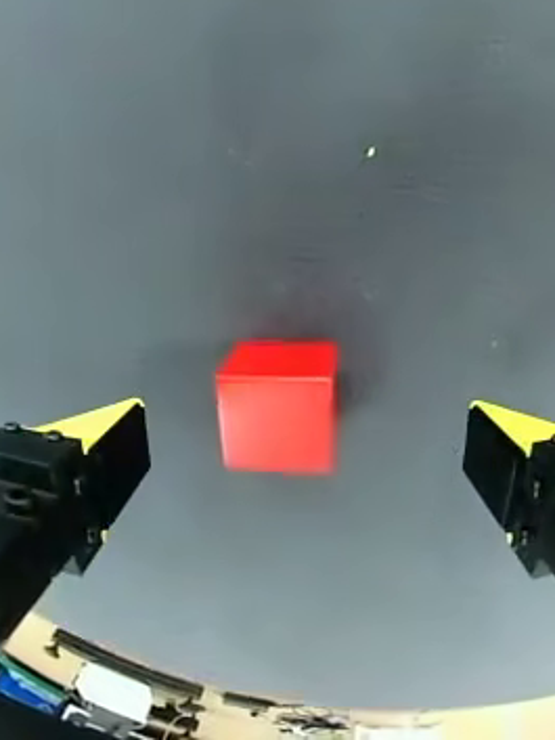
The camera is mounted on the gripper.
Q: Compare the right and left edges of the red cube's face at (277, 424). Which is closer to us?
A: the right edge
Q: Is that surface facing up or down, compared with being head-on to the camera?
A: down
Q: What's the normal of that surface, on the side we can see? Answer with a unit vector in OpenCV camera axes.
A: x=-0.14, y=0.32, z=-0.94
